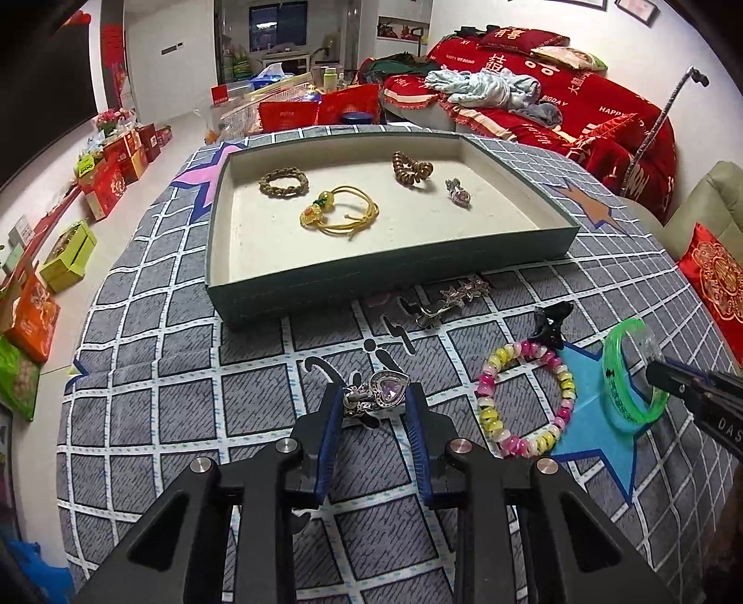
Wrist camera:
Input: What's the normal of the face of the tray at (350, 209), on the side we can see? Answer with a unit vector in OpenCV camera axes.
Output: [0.06, -0.63, -0.77]
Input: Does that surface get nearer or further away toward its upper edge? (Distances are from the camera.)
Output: Further away.
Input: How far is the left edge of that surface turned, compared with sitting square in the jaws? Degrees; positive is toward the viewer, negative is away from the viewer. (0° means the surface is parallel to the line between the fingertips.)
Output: 3
